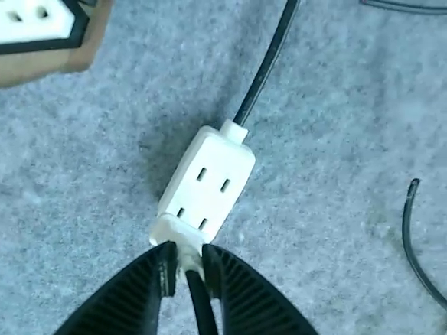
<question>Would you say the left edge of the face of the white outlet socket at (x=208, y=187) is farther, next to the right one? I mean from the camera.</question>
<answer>No</answer>
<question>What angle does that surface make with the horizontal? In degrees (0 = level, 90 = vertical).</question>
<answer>5 degrees</answer>
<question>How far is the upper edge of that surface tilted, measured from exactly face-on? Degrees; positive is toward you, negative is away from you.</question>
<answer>18</answer>
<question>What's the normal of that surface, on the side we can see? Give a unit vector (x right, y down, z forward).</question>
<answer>(0.20, 0.25, -0.95)</answer>
